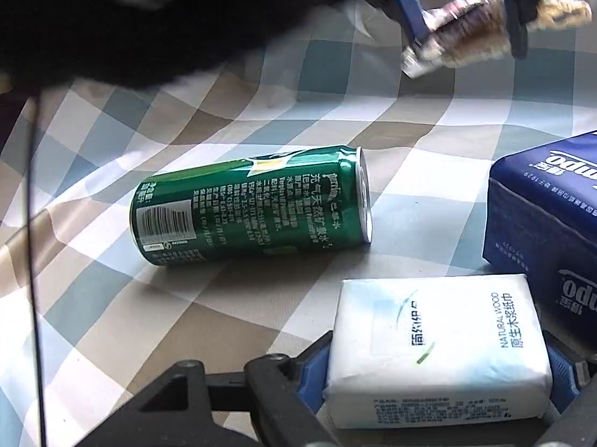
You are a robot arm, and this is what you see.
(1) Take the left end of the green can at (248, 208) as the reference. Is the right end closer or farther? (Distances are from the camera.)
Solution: closer
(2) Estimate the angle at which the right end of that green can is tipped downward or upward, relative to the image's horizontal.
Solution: 7° upward
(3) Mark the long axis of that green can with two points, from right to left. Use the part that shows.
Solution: (369, 195) and (129, 226)
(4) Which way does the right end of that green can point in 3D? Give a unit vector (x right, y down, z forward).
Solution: (0.97, -0.10, -0.23)
